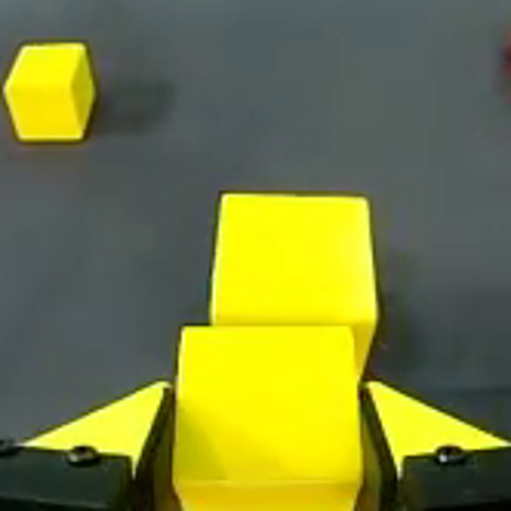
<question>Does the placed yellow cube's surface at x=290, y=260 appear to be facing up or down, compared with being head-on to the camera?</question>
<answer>up</answer>
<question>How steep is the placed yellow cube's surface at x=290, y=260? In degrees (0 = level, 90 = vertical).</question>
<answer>1 degree</answer>
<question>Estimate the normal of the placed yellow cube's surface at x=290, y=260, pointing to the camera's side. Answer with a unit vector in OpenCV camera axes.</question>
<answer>x=-0.02, y=-0.58, z=-0.82</answer>
